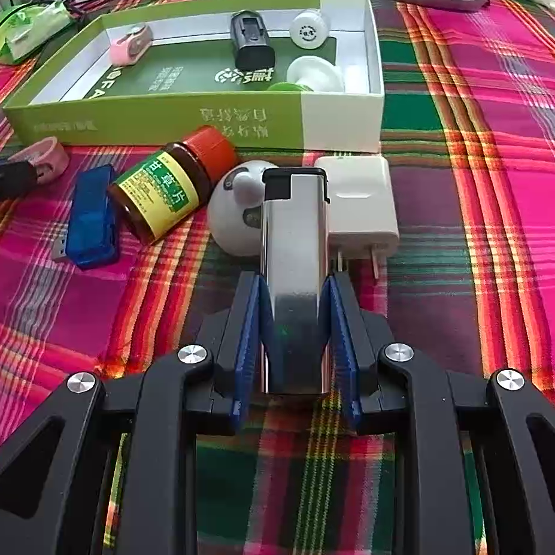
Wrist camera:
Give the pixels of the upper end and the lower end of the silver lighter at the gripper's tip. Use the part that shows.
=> column 293, row 168 and column 297, row 396
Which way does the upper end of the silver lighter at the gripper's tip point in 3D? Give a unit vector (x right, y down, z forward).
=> [0.00, -0.98, 0.22]
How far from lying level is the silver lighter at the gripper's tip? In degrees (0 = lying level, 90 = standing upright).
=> 15°
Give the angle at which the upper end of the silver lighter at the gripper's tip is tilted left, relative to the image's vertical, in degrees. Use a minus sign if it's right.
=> 1
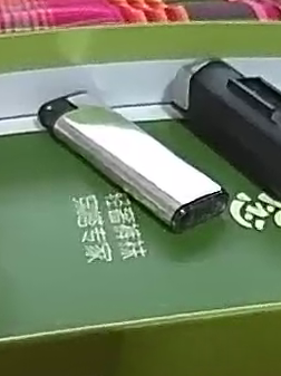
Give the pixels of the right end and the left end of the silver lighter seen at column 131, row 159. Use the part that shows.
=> column 214, row 222 and column 47, row 98
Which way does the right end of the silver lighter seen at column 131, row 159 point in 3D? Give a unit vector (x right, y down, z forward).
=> [0.62, 0.49, -0.61]
